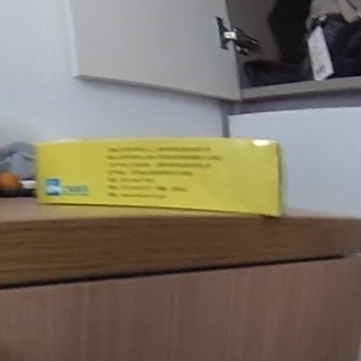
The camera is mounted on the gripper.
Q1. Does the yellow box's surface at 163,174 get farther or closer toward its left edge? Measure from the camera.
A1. farther

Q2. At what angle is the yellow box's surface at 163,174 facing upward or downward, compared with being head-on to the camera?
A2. 1 degree up

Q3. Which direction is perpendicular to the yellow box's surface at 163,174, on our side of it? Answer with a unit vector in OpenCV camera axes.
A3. x=-0.28, y=-0.01, z=-0.96

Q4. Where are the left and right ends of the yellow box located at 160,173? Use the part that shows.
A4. 35,171 and 282,182

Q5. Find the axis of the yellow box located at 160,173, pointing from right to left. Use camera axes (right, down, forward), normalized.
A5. x=-0.96, y=-0.03, z=0.28

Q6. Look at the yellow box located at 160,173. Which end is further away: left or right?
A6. left

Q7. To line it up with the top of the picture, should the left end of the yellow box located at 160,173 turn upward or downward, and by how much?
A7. turn it 3 degrees down

